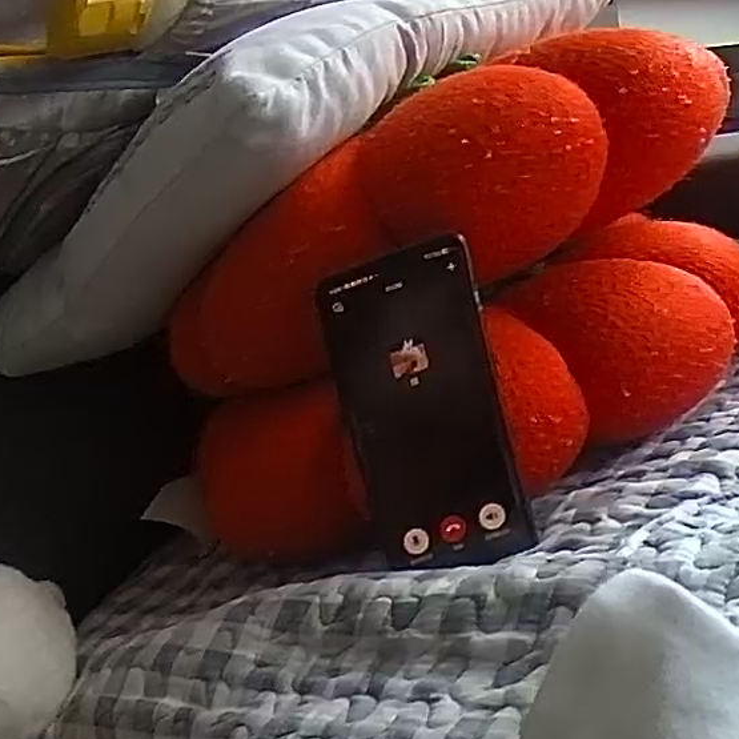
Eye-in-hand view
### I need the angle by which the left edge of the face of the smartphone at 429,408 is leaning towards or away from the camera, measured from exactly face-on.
11° away.

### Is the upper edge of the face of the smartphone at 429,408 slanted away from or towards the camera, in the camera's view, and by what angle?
6° towards.

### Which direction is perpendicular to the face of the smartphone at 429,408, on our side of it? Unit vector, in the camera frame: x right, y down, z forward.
x=-0.25, y=0.06, z=-0.97

